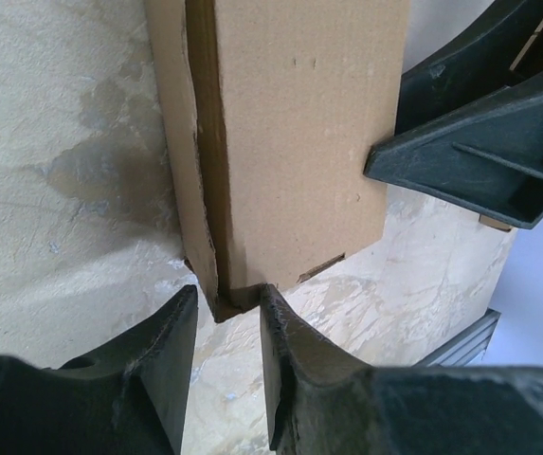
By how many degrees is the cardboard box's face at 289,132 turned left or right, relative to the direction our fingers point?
38° right

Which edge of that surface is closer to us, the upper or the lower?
the upper edge

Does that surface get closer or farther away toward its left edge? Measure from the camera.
closer

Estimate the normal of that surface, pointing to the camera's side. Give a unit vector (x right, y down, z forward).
[0.64, 0.34, -0.69]

